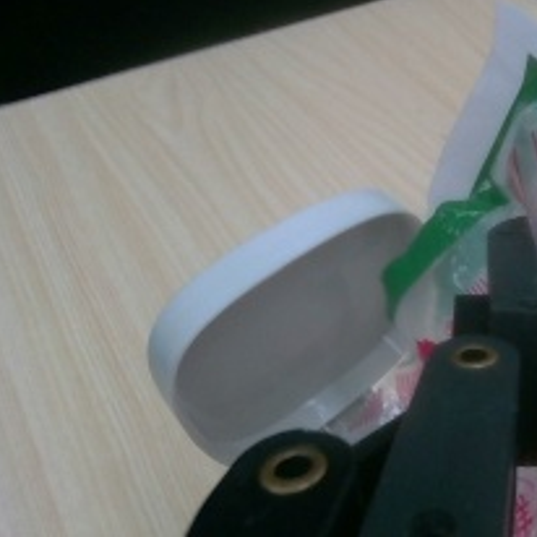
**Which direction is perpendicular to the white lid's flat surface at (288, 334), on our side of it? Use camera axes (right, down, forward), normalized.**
[0.55, 0.62, -0.56]

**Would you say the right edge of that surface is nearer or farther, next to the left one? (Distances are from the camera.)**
farther

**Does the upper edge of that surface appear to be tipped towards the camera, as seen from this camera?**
yep

